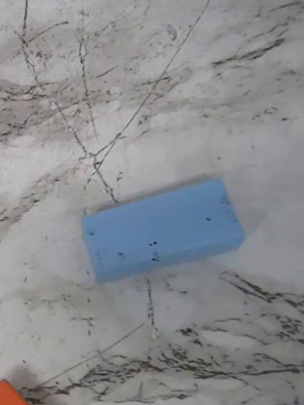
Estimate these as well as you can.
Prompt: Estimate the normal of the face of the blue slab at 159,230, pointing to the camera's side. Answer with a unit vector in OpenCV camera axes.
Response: [0.02, -0.46, -0.89]

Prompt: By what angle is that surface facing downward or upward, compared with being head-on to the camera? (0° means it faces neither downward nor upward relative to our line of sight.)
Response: upward by 24 degrees

